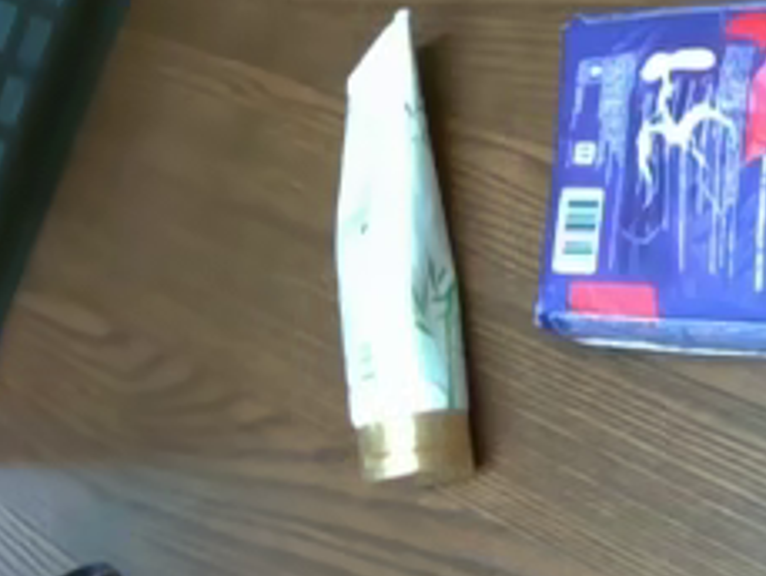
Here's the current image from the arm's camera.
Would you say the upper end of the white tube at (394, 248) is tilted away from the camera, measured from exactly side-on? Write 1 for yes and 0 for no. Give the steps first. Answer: Ends: upper (372, 12); lower (416, 484)
Axis, lower to upper (right, down, forward): [-0.09, -0.94, 0.33]
Result: 1
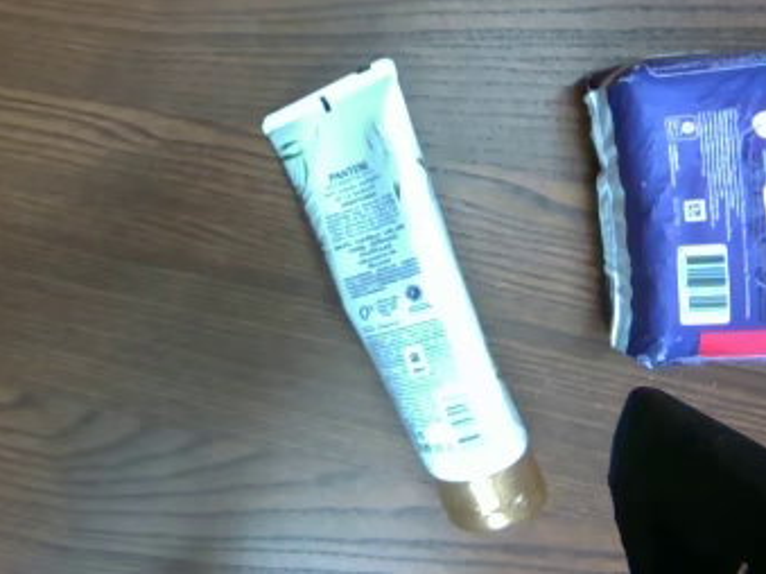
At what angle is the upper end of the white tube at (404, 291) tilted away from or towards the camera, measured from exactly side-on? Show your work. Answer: Ends: upper (320, 86); lower (501, 526)
Axis, lower to upper (right, down, forward): [-0.36, -0.93, -0.08]
Result: Towards the camera by 6°.
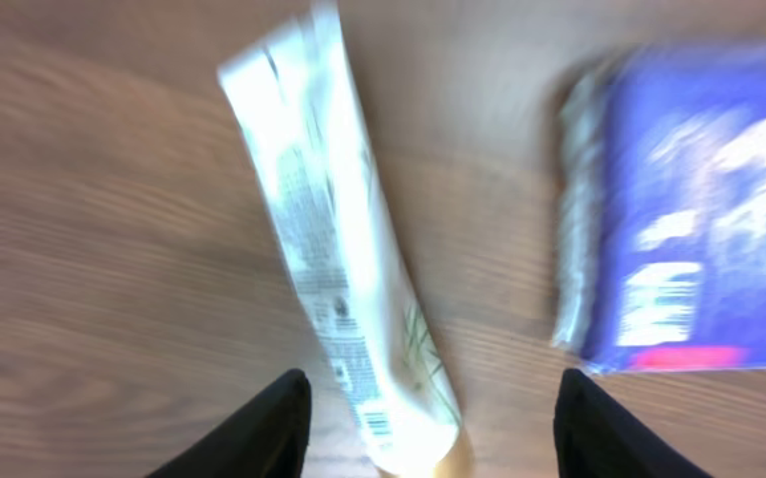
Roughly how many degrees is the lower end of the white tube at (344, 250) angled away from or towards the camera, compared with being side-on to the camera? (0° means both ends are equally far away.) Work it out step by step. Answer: Ends: lower (426, 469); upper (259, 20)
Axis, upper to lower (right, down, forward): [0.33, 0.94, 0.10]
Result: Away from the camera by 7°.
